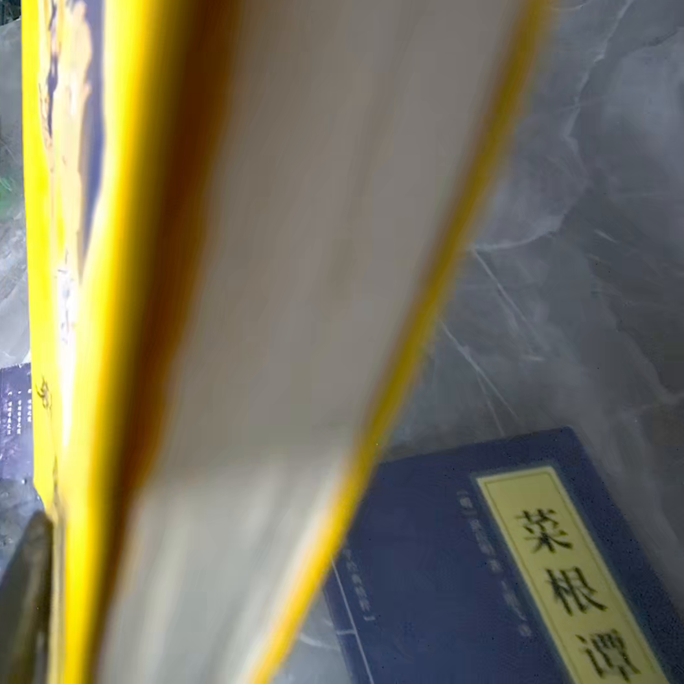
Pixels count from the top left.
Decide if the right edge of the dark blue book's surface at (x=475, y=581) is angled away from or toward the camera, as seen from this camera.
Away.
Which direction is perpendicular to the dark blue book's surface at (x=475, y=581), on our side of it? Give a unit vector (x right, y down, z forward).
(0.08, -0.26, -0.96)
